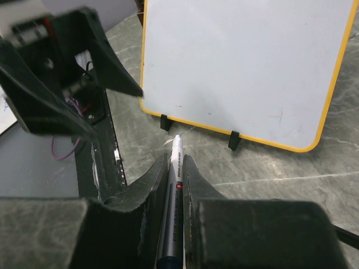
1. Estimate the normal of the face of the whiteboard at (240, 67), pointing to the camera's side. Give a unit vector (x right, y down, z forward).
x=-0.58, y=0.17, z=-0.79
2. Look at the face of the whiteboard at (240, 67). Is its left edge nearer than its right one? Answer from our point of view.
No
